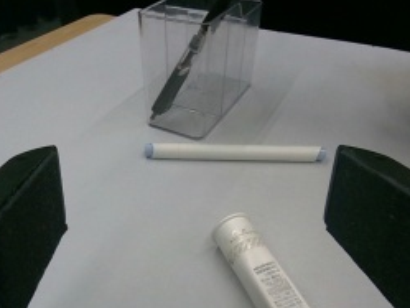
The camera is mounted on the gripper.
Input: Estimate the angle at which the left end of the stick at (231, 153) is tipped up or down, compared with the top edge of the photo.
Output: 2 deg up.
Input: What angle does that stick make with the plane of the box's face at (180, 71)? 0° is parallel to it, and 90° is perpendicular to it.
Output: 21 deg.
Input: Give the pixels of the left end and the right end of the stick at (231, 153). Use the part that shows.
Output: (145, 150) and (323, 155)
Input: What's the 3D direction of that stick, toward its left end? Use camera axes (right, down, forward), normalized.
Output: (-1.00, -0.03, 0.00)
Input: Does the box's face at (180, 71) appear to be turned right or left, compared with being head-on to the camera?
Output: Left.
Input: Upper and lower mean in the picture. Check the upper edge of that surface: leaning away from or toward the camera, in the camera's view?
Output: Toward.
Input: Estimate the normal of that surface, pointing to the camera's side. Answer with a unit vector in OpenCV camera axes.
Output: (-0.37, 0.57, -0.74)
